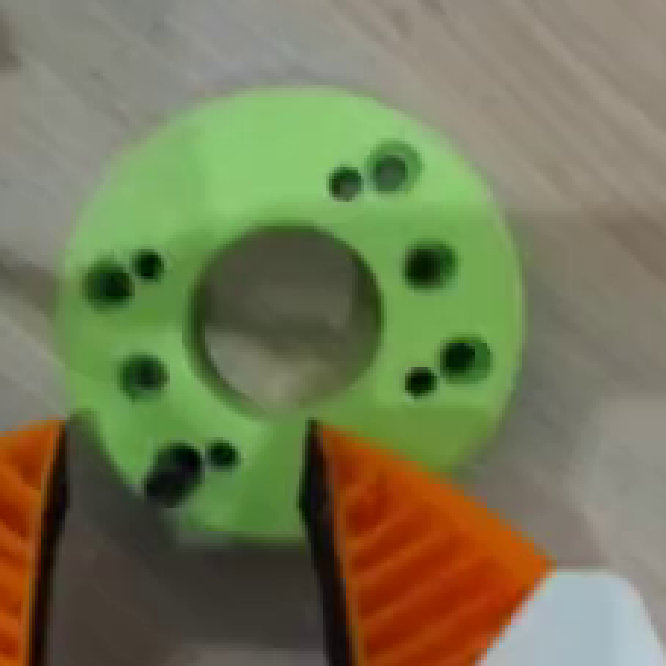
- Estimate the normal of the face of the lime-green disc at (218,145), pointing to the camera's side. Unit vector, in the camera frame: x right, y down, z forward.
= (0.03, 0.04, -1.00)
